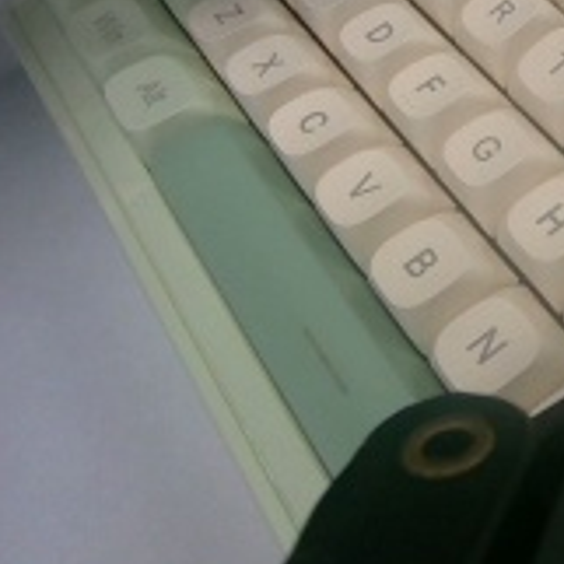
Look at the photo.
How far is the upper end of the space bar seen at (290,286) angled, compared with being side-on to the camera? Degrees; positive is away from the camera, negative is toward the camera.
44
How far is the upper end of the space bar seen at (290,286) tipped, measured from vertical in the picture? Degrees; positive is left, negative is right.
34
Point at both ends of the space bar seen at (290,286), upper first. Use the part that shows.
(182,127) and (391,433)
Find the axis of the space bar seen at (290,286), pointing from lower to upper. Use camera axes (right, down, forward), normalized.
x=-0.39, y=-0.63, z=0.67
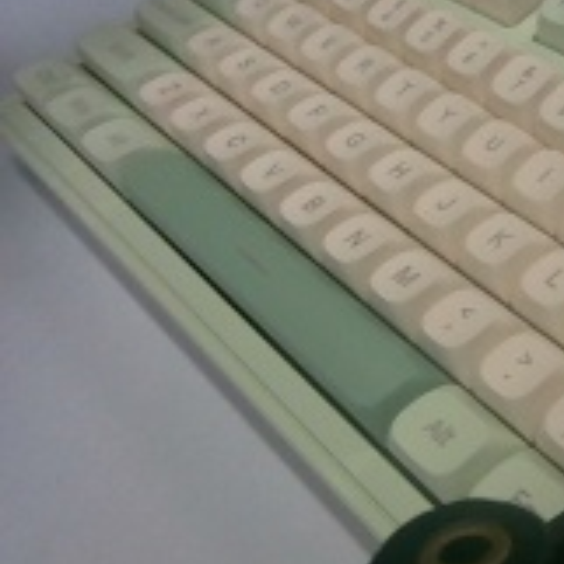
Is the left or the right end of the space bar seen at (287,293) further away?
The left end.
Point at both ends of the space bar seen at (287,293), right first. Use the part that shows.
(418,411) and (134,156)
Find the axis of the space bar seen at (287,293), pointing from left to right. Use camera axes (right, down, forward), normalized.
x=0.46, y=0.47, z=-0.75
